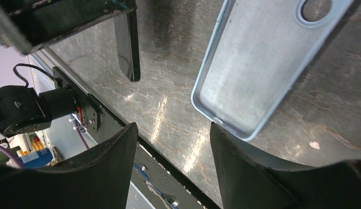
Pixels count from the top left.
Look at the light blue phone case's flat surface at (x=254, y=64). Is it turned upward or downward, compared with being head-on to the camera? down
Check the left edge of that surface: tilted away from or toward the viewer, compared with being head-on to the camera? away
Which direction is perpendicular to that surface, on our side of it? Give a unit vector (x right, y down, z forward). [-0.61, 0.33, -0.72]
